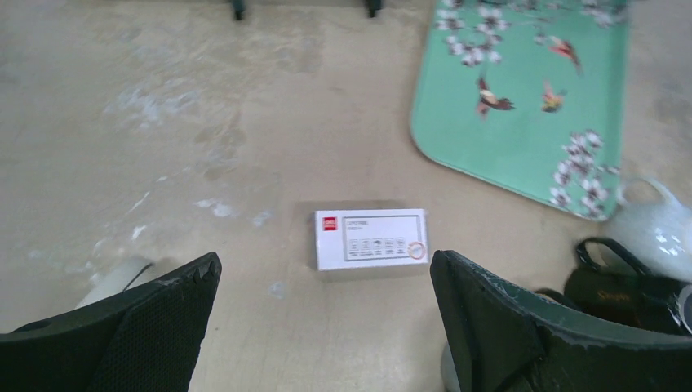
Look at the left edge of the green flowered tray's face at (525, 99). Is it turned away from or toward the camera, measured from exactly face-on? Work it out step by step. Normal (right, down, forward): x=0.27, y=-0.16, z=-0.95
Result: toward
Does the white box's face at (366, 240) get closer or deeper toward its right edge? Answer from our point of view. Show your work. Normal (right, down, forward): x=0.26, y=-0.16, z=-0.95
Result: deeper
